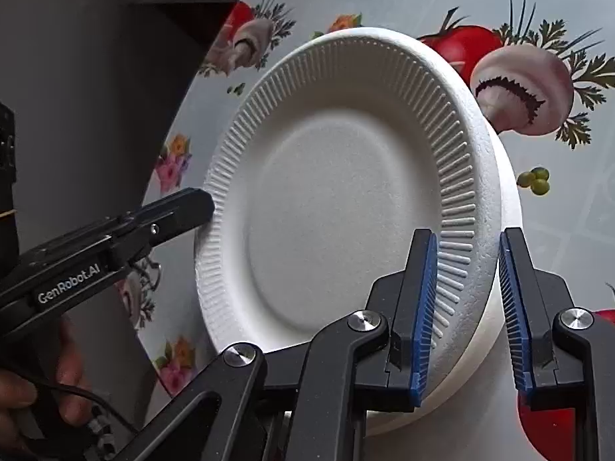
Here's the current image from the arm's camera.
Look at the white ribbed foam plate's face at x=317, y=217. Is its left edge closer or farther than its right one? Farther
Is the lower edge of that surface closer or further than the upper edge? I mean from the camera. Closer
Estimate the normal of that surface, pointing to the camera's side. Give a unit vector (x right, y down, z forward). x=-0.64, y=-0.15, z=-0.75
